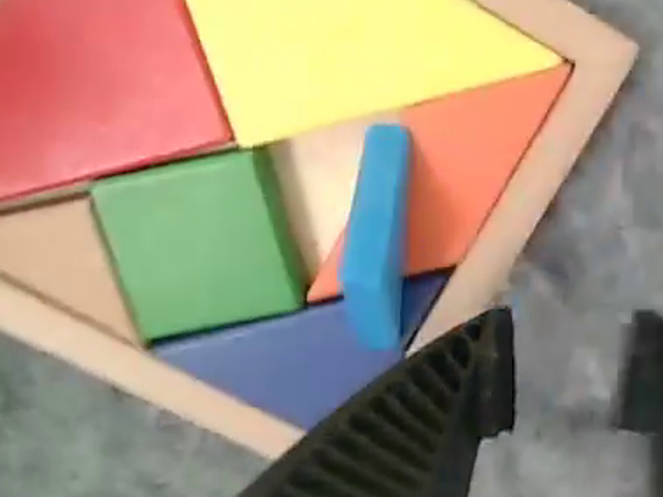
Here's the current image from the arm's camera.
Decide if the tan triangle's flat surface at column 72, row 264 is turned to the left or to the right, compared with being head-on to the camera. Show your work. Normal (right, down, forward): (-0.24, 0.31, -0.92)
Result: To the left.
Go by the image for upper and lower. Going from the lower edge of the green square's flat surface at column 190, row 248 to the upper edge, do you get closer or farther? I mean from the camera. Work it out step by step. Normal (right, down, forward): (-0.24, 0.33, -0.91)
Result: Closer.
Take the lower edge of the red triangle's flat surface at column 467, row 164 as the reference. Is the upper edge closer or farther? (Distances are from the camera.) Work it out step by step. Normal (right, down, forward): (-0.25, 0.30, -0.92)
Result: Closer.
